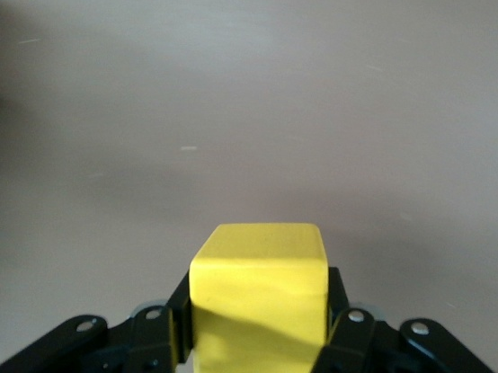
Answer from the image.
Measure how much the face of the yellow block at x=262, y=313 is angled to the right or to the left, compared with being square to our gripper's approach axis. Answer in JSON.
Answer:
{"direction": "none", "degrees": 0}
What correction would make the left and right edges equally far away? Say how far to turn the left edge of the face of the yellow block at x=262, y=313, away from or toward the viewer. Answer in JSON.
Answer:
{"turn": "toward", "degrees": 4}
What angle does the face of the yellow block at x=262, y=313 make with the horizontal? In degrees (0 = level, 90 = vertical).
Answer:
6 degrees
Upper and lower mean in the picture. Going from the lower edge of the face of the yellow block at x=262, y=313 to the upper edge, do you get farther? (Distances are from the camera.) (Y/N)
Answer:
N
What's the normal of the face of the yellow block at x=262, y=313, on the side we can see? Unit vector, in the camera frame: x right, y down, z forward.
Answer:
(-0.11, 0.16, -0.98)
